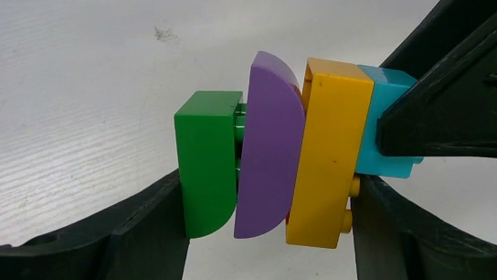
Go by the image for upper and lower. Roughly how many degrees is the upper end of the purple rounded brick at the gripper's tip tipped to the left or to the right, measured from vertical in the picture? Right by 6°
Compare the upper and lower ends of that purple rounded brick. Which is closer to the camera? Upper
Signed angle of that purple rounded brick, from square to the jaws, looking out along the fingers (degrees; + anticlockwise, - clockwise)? -7
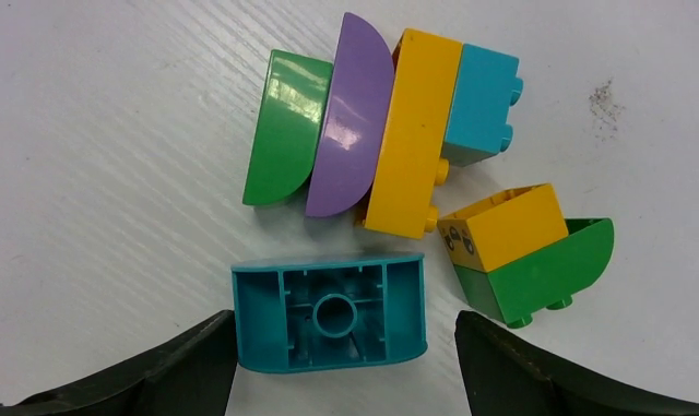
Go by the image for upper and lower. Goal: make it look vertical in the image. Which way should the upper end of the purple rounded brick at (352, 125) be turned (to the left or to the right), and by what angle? Turn it left by 11°
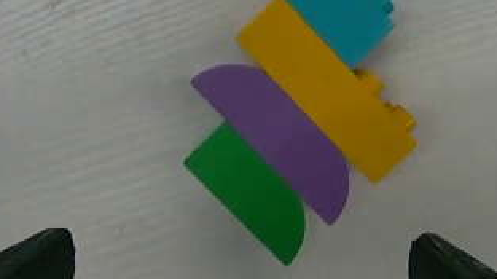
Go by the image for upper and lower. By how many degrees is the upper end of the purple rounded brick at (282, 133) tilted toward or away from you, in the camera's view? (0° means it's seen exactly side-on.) Toward by 7°
